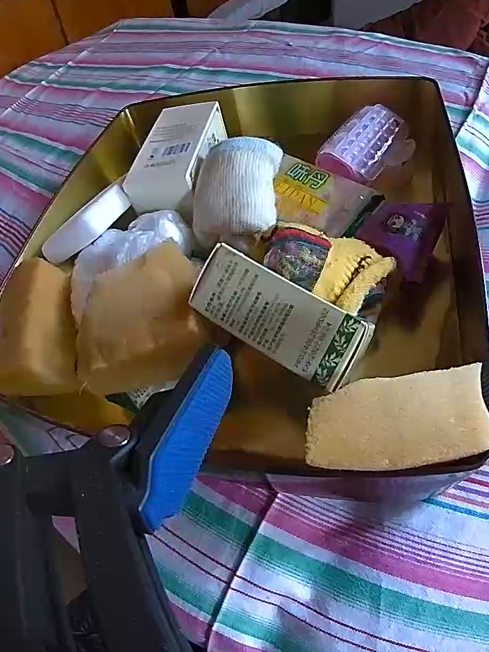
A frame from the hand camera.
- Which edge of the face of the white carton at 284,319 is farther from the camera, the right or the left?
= Left.
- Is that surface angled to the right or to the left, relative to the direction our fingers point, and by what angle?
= 10° left.
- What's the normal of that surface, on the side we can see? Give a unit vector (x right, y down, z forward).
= [-0.39, -0.01, -0.92]
